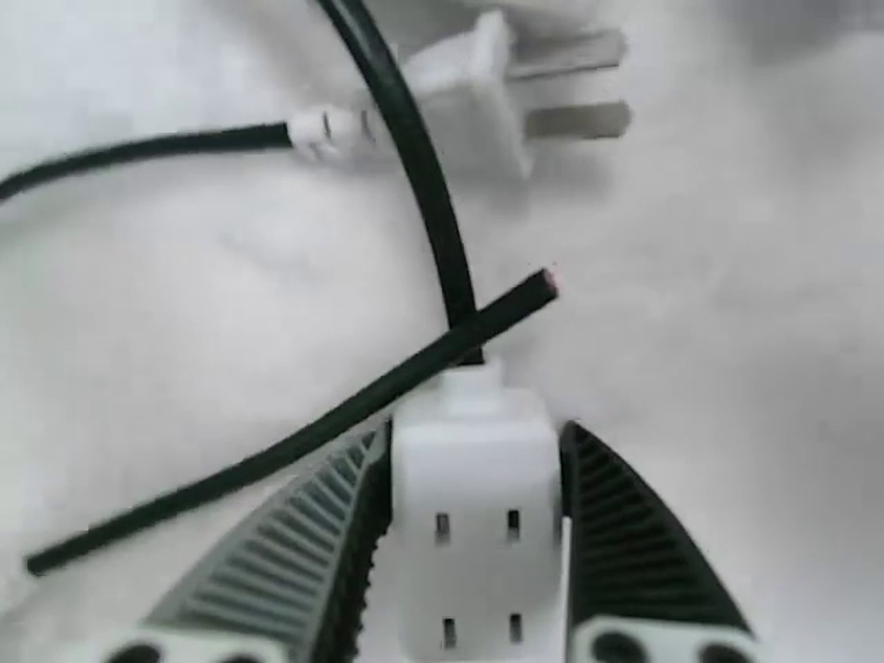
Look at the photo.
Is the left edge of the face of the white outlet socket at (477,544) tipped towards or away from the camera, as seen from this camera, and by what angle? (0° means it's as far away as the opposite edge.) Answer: Away from the camera by 1 deg
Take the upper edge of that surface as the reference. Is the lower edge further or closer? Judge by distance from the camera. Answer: Further
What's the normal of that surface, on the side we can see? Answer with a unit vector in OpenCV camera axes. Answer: x=-0.07, y=0.21, z=-0.98
